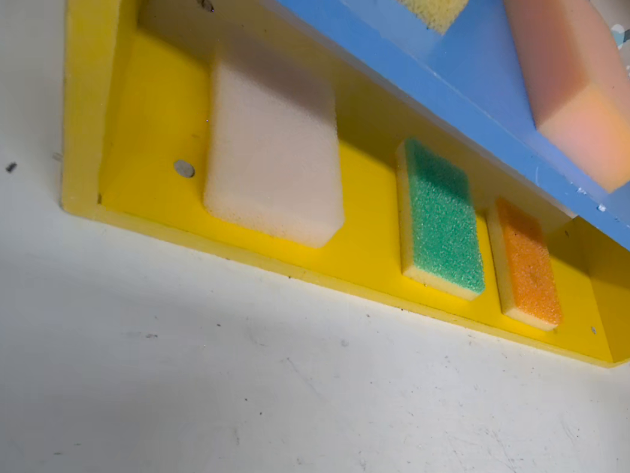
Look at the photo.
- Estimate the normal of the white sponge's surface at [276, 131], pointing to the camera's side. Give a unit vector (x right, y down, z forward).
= (0.44, -0.51, -0.74)
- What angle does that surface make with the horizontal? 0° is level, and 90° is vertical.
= 1 deg.
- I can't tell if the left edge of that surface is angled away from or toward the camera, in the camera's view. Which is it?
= Toward the camera.
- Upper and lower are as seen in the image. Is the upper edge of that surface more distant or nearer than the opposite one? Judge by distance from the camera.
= More distant.
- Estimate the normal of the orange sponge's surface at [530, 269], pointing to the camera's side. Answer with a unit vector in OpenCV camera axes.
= (0.42, -0.53, -0.74)
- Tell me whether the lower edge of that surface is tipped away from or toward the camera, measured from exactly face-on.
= Toward the camera.
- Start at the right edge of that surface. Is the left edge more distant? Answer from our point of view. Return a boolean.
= False
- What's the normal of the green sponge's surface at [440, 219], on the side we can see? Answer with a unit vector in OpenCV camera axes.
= (0.42, -0.52, -0.74)
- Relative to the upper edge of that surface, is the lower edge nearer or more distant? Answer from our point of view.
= Nearer.
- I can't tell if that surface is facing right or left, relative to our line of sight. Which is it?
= Right.
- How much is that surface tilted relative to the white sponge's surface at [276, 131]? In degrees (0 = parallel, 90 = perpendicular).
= 1 deg.
